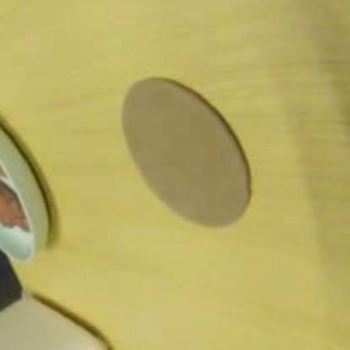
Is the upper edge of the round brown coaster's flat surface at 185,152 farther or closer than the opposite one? Closer
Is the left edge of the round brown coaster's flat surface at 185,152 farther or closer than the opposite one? Farther
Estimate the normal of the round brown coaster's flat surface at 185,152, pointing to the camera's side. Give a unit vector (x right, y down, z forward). [-0.72, 0.37, -0.59]
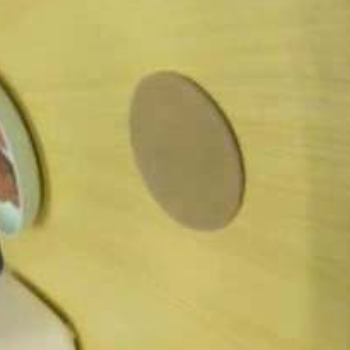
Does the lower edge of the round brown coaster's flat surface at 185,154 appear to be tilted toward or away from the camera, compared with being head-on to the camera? Away
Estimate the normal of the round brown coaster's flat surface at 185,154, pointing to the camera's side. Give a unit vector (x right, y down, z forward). [-0.77, 0.22, -0.60]
